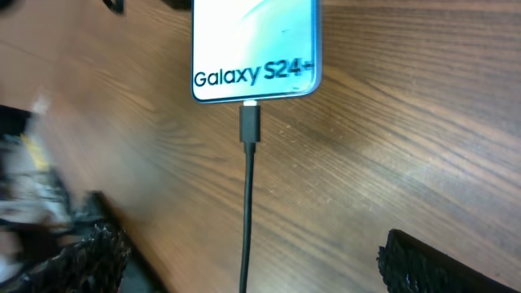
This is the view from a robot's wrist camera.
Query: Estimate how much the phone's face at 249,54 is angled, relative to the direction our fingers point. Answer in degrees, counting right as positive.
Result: -27
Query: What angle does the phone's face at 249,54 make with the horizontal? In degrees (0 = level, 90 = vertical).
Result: 11 degrees
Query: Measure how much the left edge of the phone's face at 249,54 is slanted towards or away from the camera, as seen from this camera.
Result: 28 degrees away from the camera
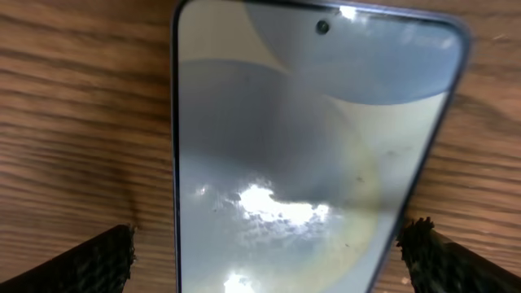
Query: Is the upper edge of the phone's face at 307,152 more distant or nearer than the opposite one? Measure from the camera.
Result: nearer
